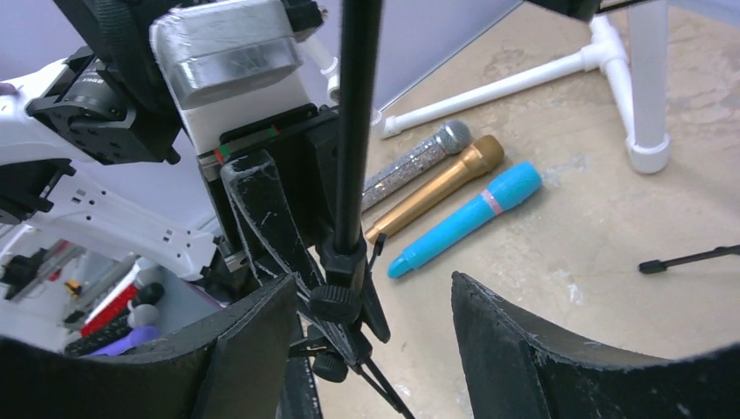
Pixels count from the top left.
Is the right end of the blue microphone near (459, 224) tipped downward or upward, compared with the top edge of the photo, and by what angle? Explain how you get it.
Ends: right (536, 170); left (388, 275)
Result: 36 degrees up.
